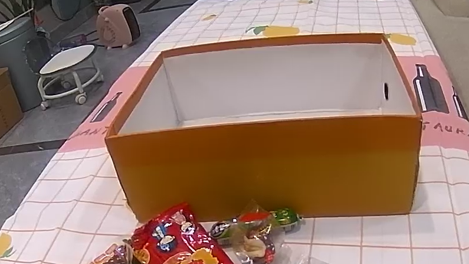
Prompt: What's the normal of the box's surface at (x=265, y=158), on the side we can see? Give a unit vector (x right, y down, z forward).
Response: x=-0.12, y=0.53, z=-0.84

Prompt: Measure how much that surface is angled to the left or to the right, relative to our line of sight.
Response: 5 deg left

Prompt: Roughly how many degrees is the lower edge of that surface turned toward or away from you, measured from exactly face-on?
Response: 35 deg away

